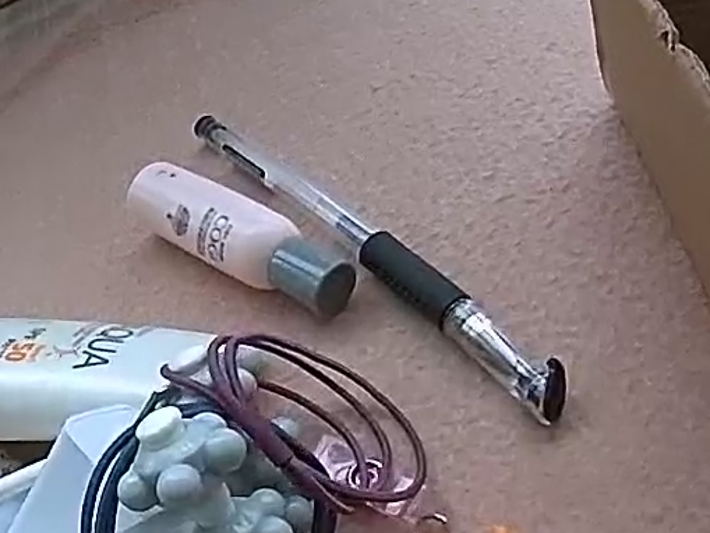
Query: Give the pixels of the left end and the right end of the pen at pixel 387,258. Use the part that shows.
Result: 197,119 and 564,412
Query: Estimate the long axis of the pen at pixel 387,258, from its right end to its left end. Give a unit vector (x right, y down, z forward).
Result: x=-0.61, y=-0.51, z=0.61
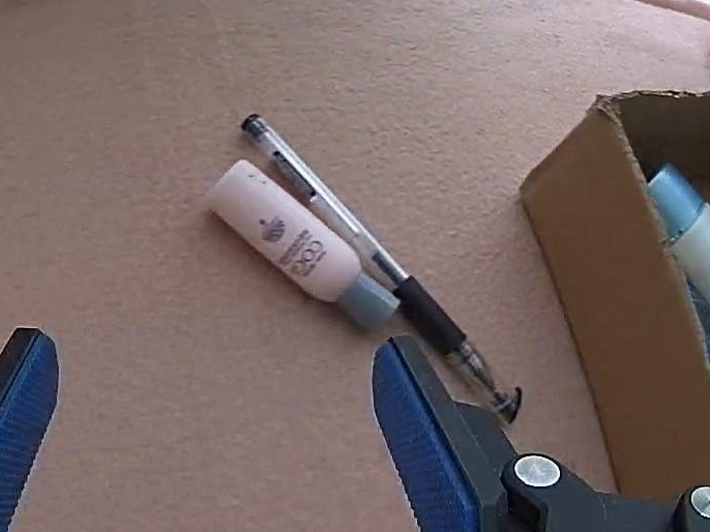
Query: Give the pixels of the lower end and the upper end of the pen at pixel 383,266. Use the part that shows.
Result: 517,415 and 246,118
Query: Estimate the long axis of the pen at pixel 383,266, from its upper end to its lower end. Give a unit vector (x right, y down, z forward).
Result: x=0.67, y=0.74, z=-0.06
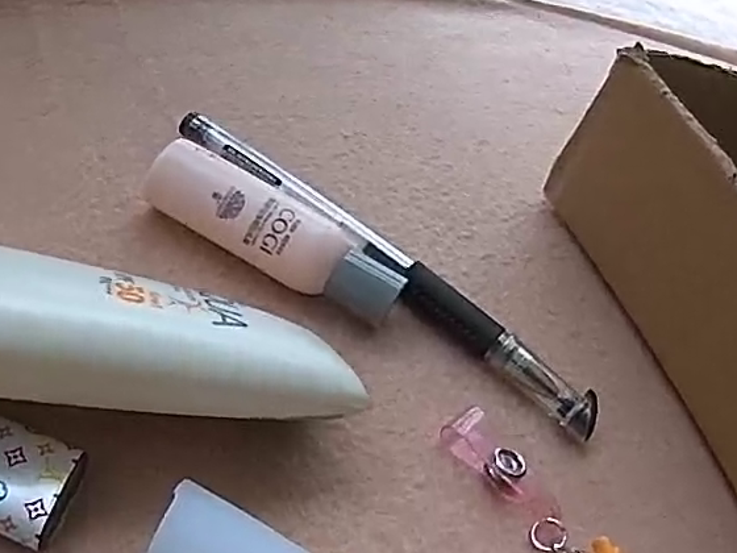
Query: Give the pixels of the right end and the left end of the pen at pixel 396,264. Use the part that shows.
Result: 594,430 and 187,112
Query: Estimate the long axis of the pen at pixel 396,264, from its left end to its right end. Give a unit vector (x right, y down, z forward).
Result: x=0.76, y=0.60, z=-0.24
